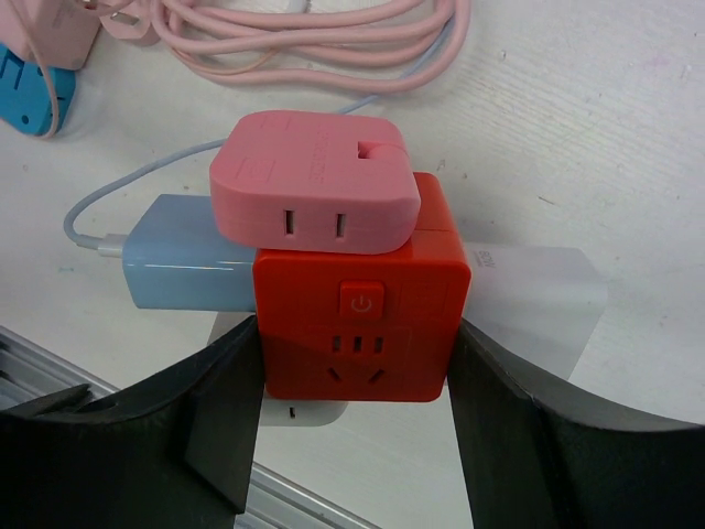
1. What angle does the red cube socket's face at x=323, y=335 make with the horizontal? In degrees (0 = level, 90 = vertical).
23 degrees
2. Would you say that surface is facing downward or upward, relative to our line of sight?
downward
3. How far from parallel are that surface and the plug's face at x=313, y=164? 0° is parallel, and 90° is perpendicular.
85 degrees
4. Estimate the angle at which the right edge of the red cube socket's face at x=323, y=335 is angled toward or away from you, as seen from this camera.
toward me by 4 degrees
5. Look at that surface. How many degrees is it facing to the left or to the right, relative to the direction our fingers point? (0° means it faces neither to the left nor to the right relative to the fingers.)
to the right by 1 degree
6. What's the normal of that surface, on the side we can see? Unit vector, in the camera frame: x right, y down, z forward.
[0.00, 0.56, -0.83]
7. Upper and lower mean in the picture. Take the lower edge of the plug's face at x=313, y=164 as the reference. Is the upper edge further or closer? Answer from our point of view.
further
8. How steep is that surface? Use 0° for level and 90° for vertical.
69 degrees
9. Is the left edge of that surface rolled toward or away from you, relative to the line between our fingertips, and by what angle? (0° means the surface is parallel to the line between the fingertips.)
toward me by 6 degrees
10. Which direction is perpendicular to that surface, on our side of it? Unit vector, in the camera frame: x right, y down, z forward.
[0.08, -0.77, -0.63]
